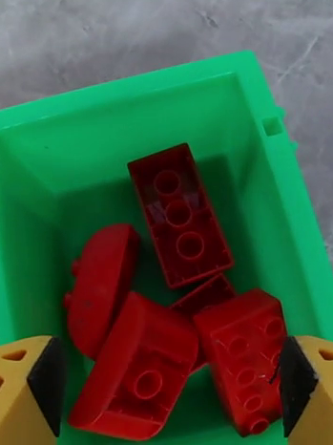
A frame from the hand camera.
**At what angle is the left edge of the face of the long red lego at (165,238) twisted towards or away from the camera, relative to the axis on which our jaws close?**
7° away.

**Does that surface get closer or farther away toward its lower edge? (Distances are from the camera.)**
Closer.

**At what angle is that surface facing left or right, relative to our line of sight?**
8° left.

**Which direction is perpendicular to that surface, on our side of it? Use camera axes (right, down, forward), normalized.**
[-0.14, -0.19, -0.97]

